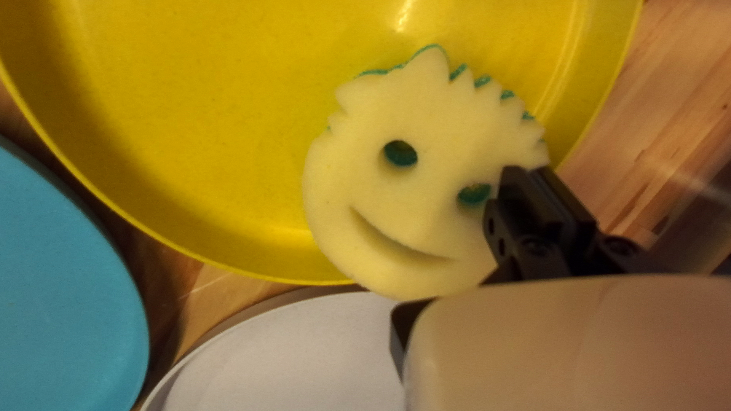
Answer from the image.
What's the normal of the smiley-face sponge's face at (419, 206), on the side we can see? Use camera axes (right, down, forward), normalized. x=0.00, y=0.38, z=-0.92
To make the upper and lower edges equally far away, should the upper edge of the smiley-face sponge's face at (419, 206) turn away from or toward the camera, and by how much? turn it 23° away from the camera
